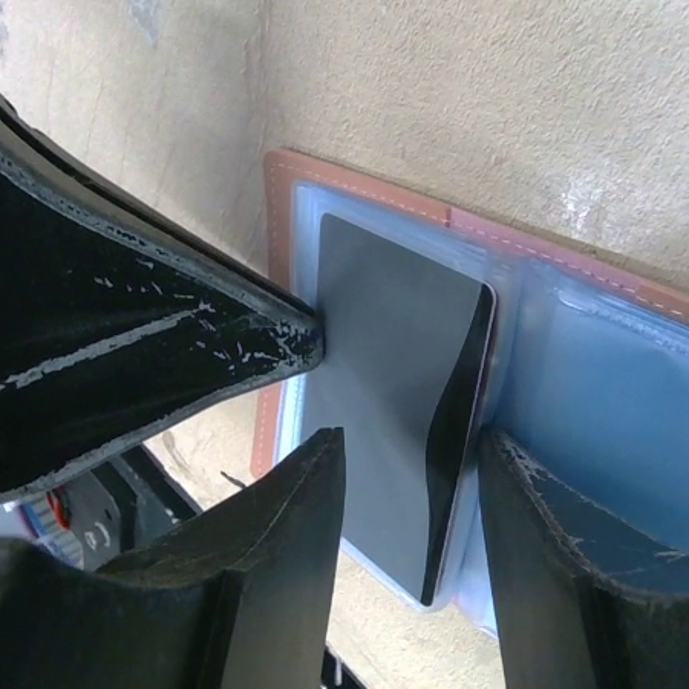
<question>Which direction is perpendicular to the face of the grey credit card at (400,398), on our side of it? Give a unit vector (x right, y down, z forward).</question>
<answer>x=-0.71, y=0.28, z=-0.64</answer>
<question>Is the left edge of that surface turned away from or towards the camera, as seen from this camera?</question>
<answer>Away</answer>
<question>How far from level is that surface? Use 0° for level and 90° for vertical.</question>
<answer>3 deg</answer>
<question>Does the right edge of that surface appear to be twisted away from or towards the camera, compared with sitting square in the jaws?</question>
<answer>Towards</answer>
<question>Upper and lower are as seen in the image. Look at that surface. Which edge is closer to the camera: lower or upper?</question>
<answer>Upper</answer>
